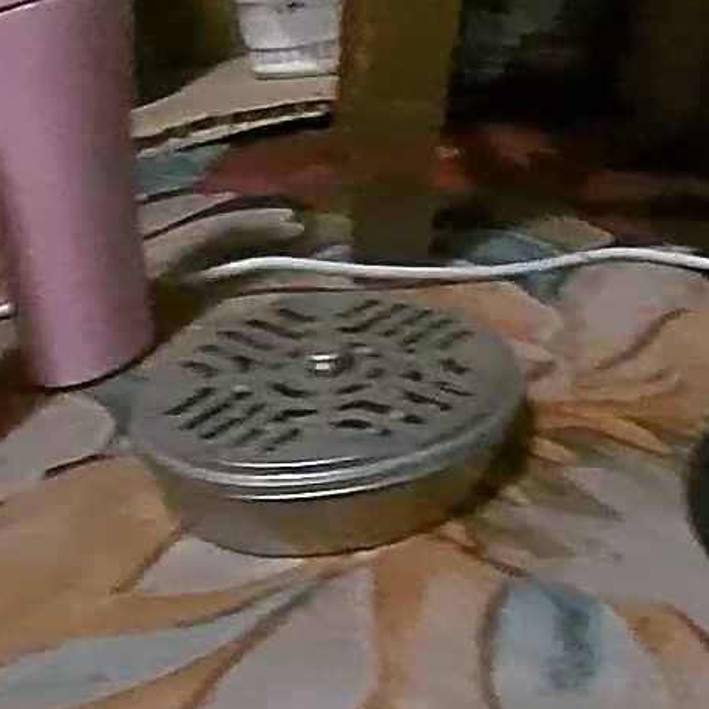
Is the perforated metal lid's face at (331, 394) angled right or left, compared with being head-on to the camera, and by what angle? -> Left by 5°.
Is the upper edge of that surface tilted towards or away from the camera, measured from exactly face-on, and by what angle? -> Away from the camera by 58°.
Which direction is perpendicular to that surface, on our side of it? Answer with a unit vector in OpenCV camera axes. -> (-0.03, -0.87, -0.49)
